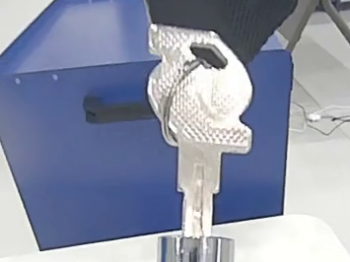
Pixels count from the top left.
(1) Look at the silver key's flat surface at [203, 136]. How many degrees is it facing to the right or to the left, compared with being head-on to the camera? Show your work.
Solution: Normal (right, down, forward): [0.05, -0.23, -0.97]
Result: Right by 6°
